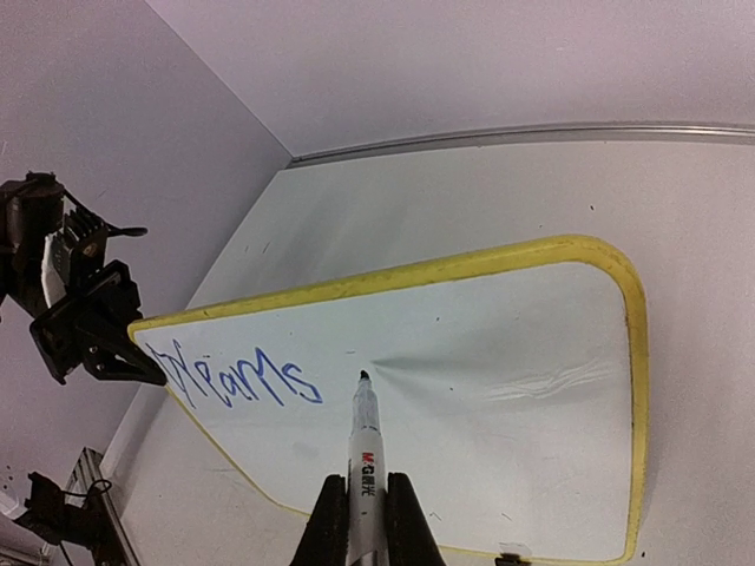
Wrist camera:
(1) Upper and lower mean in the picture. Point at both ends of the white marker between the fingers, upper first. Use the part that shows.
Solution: (365,370) and (369,565)
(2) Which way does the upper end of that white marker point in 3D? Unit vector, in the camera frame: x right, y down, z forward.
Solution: x=-0.03, y=-0.24, z=0.97
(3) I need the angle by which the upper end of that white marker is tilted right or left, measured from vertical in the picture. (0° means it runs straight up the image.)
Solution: 1° left
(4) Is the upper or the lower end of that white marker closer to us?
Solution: lower
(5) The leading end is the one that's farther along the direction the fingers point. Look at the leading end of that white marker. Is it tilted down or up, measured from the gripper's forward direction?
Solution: down
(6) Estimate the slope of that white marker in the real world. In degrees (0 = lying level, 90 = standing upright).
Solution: 29°
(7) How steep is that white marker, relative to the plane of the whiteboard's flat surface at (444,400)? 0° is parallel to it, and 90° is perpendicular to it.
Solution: 57°
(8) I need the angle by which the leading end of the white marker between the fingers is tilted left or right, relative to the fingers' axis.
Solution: 1° left
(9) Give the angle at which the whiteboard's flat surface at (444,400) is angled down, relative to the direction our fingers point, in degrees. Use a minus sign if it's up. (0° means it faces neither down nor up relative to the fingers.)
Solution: 10
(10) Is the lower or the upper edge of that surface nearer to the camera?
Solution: upper
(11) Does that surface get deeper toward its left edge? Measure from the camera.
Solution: yep
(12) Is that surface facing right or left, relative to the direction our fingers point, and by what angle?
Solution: 25° left
